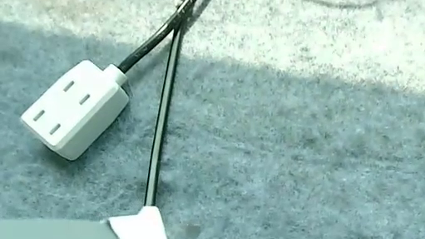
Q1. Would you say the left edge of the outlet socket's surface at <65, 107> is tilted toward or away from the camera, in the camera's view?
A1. Away from the camera.

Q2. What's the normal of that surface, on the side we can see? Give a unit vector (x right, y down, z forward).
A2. x=-0.15, y=-0.42, z=-0.90

